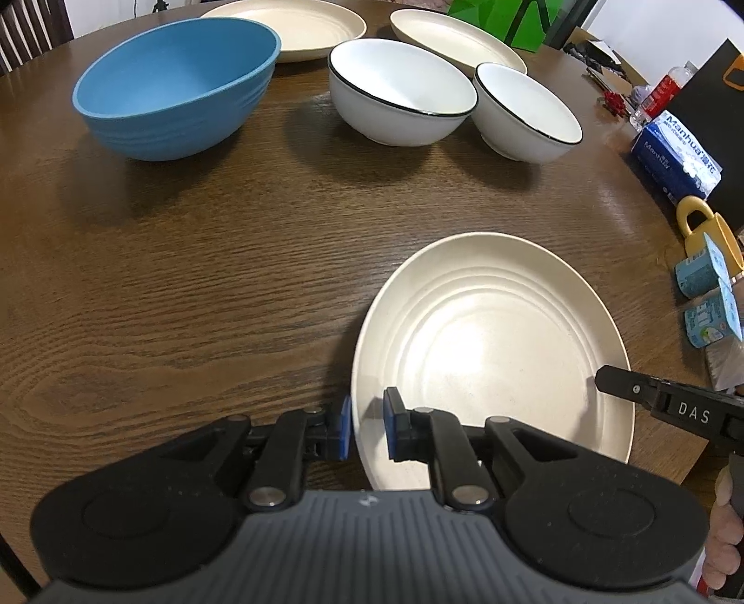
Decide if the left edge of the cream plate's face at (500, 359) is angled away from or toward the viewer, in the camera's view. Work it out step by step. Normal (right, down, forward): x=0.22, y=-0.37, z=-0.90
Result: toward
